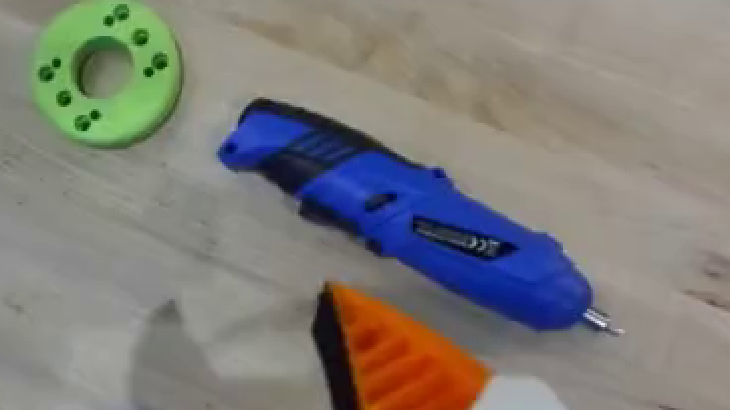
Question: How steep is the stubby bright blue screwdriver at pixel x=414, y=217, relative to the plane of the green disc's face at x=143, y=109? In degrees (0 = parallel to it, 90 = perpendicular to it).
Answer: 1 degree.

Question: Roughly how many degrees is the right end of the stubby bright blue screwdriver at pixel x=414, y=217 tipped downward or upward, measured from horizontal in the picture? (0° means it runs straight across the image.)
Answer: Downward by 30 degrees.

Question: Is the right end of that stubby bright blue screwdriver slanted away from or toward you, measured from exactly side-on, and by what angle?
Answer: Away from me by 6 degrees.

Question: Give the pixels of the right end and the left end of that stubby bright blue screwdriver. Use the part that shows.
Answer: x=617, y=337 and x=240, y=114

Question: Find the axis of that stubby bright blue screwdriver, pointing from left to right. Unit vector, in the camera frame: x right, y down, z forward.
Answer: (0.84, 0.54, 0.04)

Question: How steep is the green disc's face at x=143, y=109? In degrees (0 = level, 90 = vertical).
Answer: 0 degrees.

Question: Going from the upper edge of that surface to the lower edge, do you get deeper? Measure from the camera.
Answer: No.

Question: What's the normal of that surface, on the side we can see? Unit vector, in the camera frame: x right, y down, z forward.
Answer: (0.13, -0.12, -0.98)

